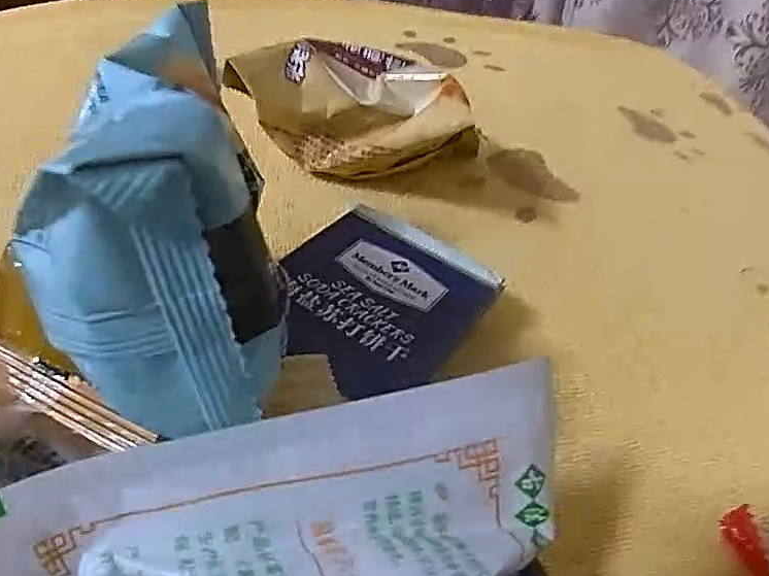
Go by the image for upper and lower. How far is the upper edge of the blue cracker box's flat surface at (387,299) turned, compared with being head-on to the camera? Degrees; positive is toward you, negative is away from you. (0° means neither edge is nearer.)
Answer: -47
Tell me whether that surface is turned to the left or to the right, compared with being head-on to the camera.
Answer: right
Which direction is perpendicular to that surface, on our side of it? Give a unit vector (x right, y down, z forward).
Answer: x=0.18, y=-0.73, z=-0.66
